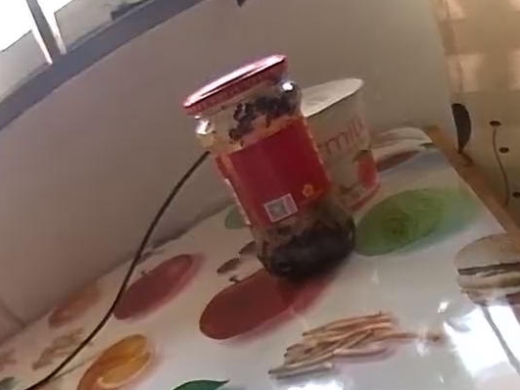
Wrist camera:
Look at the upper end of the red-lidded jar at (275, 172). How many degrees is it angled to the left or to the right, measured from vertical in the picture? 24 degrees left
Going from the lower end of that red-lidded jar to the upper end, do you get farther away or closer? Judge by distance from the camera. Closer
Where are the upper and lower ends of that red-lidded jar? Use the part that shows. (231, 72) and (321, 272)
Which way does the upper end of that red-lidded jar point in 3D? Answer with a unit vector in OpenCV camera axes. [-0.43, -0.87, -0.25]
